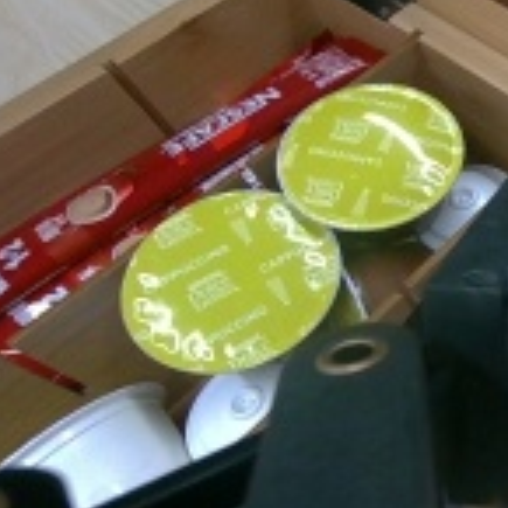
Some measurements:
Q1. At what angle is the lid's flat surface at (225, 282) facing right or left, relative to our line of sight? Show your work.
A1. Normal (right, down, forward): (-0.24, -0.38, -0.89)
Result: 16 degrees left

